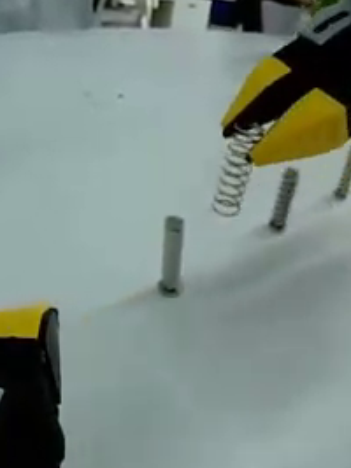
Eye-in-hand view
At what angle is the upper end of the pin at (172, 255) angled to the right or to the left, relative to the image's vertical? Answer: Right by 3°.
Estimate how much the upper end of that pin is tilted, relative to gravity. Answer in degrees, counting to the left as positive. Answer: 0
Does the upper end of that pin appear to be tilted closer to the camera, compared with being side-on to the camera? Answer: Yes.
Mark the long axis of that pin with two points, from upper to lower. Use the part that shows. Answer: (175, 215) and (170, 295)
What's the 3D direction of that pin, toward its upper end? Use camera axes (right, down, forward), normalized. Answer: (0.07, -0.77, -0.63)
